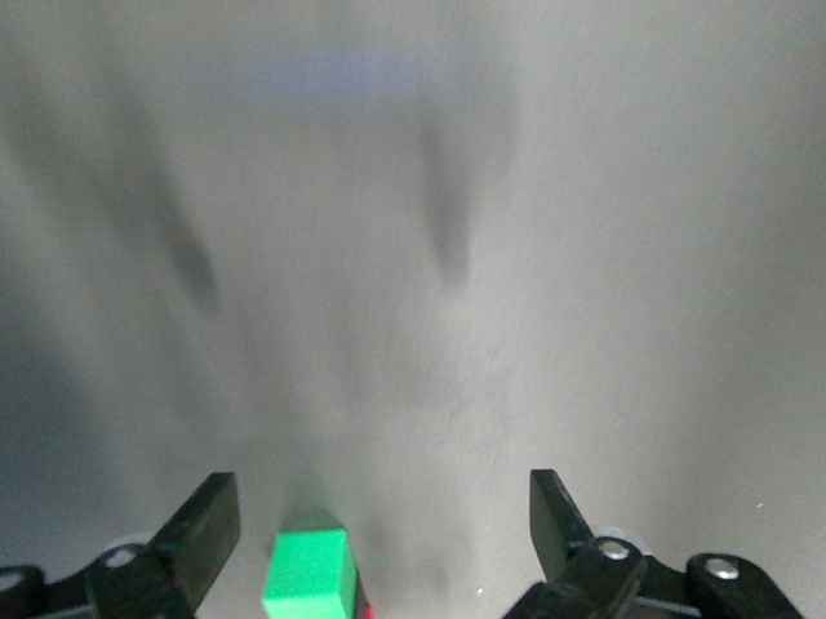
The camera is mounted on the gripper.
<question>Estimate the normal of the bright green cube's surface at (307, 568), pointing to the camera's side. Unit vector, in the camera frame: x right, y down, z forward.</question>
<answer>x=-0.07, y=-0.97, z=-0.22</answer>
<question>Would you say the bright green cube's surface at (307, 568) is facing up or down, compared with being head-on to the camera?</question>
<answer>up</answer>
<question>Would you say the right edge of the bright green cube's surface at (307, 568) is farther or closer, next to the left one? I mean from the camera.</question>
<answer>closer</answer>
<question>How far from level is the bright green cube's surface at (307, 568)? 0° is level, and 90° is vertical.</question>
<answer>74 degrees</answer>
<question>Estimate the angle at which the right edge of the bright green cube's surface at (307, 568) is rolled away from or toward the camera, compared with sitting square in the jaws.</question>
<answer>toward by 3 degrees</answer>
